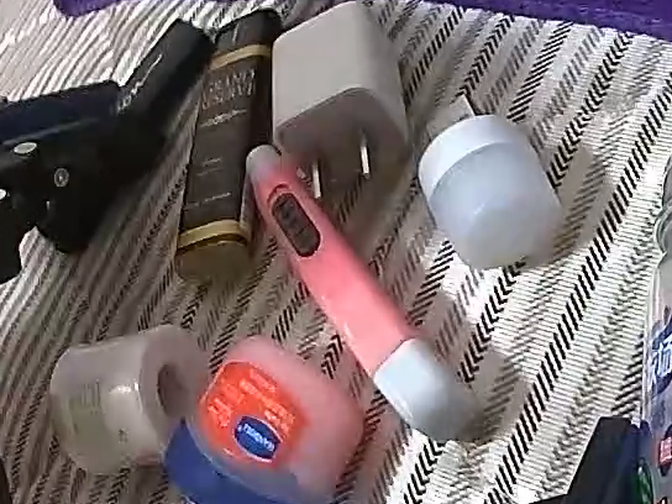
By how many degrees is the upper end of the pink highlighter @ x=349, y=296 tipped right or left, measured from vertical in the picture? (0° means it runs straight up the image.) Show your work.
Ends: upper x=250, y=150; lower x=458, y=434
Result: 36 degrees left
